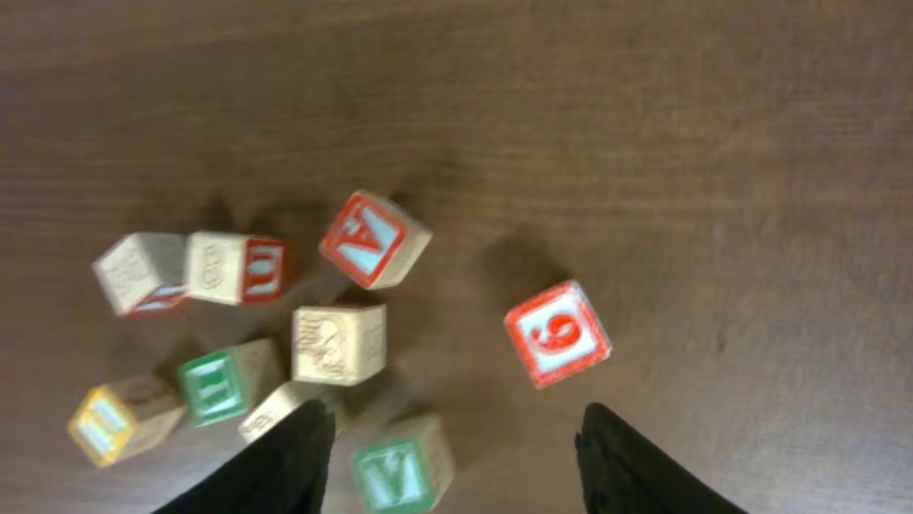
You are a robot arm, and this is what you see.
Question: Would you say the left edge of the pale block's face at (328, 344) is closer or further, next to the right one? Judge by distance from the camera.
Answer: further

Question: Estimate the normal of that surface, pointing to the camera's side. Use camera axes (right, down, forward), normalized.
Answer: x=-0.26, y=0.01, z=-0.97

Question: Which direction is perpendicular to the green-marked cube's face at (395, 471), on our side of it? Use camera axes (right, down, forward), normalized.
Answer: x=-0.25, y=-0.01, z=-0.97

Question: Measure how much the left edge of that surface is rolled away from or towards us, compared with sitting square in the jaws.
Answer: 14° away from us

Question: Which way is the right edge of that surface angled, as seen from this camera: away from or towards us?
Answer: towards us

